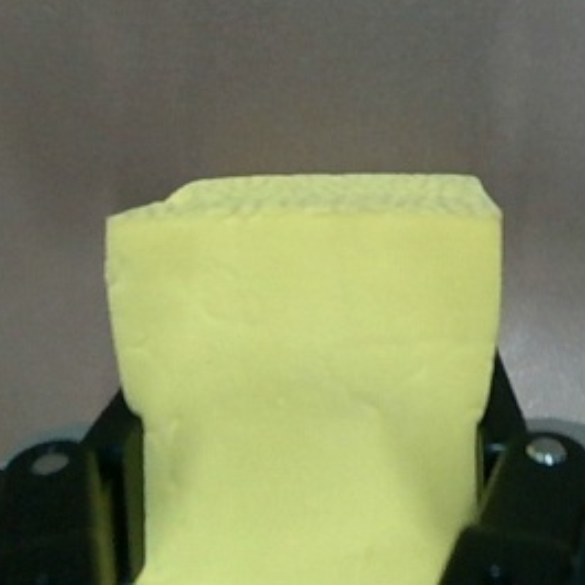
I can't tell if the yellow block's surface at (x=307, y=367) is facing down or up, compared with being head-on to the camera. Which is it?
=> Down
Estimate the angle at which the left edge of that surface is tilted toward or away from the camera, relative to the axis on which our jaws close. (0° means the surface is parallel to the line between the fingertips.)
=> Toward the camera by 1°
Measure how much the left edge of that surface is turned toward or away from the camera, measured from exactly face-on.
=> Away from the camera by 3°
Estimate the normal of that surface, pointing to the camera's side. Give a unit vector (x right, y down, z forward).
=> (-0.07, 0.29, -0.96)
